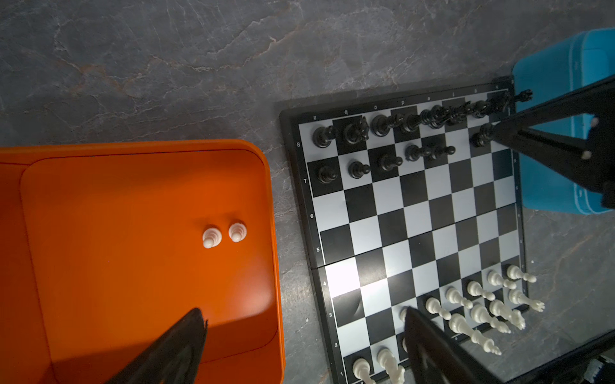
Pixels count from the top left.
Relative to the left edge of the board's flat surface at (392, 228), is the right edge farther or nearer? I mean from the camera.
Farther.
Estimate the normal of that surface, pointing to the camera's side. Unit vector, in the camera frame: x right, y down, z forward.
x=0.25, y=0.06, z=-0.97
